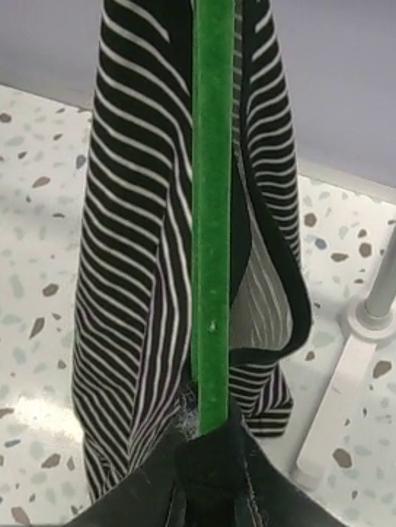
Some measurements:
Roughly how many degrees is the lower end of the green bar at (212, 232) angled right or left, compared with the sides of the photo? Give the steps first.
Ends: lower (209, 433); upper (214, 0)
Result: 1° left
